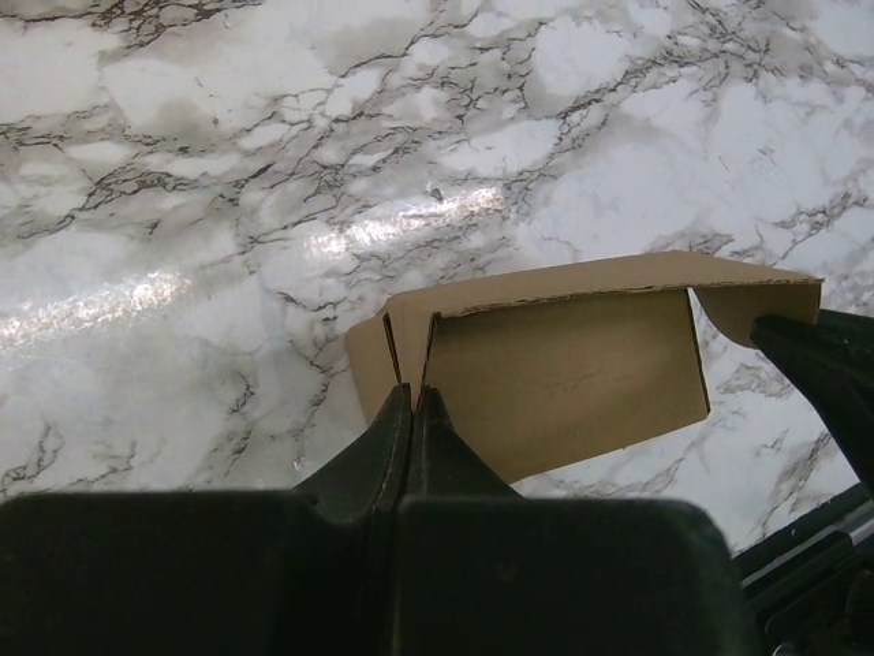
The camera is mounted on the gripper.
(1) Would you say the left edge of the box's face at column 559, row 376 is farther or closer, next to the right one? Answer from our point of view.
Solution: closer
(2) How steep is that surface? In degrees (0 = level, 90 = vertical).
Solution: 5 degrees
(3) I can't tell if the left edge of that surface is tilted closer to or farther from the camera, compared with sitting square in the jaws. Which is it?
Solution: closer
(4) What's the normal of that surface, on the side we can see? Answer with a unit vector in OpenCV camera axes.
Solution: x=0.28, y=0.06, z=-0.96
